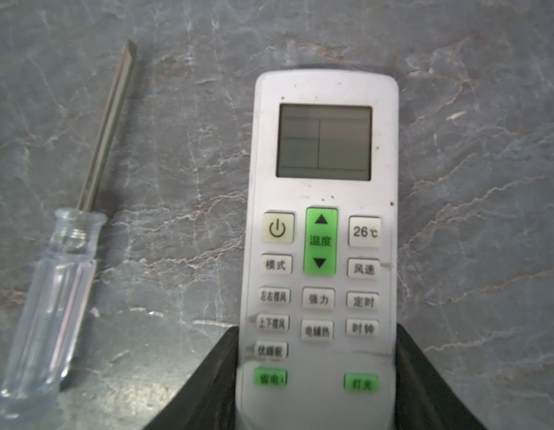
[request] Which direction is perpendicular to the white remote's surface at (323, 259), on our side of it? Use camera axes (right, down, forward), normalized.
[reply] [-0.16, -0.06, -0.98]
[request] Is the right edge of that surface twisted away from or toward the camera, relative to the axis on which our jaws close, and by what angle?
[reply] 1 degree toward the camera
